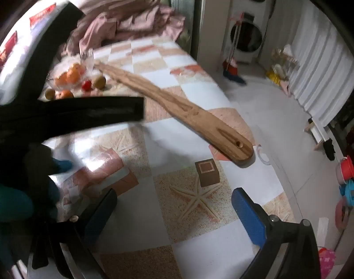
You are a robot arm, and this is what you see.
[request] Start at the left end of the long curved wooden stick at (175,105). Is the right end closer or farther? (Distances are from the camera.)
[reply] Closer.
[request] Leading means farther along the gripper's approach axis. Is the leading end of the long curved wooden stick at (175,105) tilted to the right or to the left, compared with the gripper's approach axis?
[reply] Left.
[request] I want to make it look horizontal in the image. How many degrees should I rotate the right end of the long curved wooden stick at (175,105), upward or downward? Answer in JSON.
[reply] {"turn": "up", "degrees": 31}
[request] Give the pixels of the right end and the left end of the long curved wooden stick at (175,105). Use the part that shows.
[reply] (250,157) and (94,64)
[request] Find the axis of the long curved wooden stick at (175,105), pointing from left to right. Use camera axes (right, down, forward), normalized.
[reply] (0.74, 0.57, -0.36)
